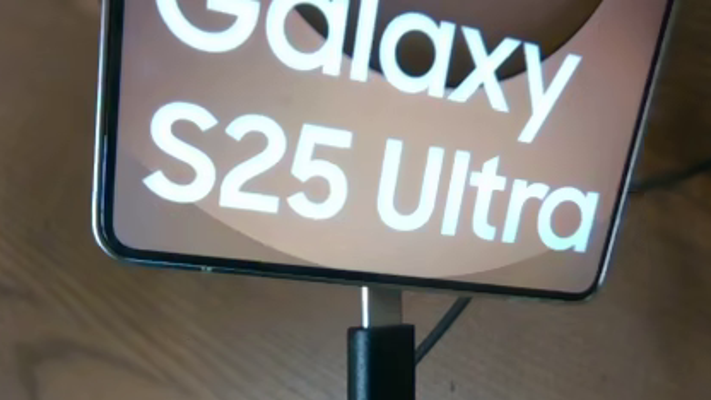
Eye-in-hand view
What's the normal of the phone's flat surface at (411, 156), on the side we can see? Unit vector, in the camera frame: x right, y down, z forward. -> [0.21, 0.17, -0.96]
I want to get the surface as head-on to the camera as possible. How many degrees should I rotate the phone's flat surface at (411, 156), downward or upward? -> Turn it 6° up
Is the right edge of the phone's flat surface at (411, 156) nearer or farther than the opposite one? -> Farther
